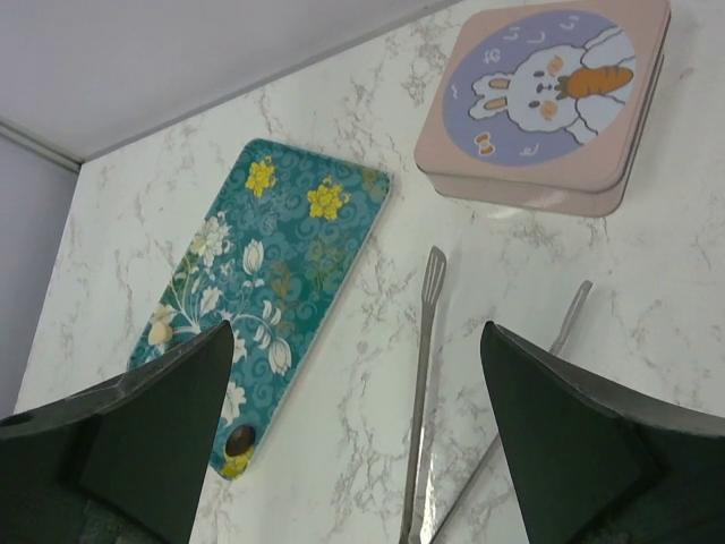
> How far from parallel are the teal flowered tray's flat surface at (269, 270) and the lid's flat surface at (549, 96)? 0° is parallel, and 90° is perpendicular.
0°
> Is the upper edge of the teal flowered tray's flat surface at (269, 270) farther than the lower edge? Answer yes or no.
Yes
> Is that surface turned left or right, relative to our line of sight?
Left
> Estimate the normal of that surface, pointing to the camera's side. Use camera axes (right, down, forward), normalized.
(-0.47, -0.31, -0.83)
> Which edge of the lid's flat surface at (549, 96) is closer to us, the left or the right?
Right
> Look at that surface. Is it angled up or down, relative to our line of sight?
Up
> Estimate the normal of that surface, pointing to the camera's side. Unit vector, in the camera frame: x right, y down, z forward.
(-0.47, -0.31, -0.83)
